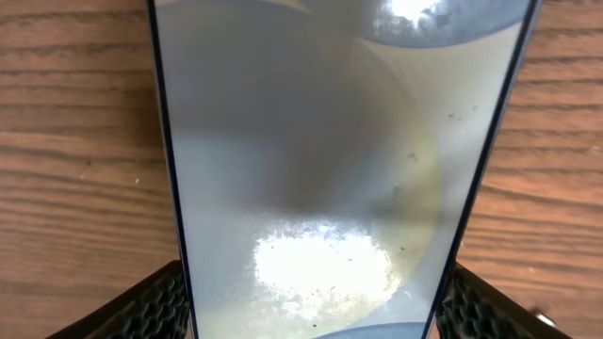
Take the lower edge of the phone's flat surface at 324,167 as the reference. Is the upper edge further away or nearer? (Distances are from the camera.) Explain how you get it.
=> Normal (right, down, forward): x=-0.02, y=0.44, z=-0.90
Result: Nearer.
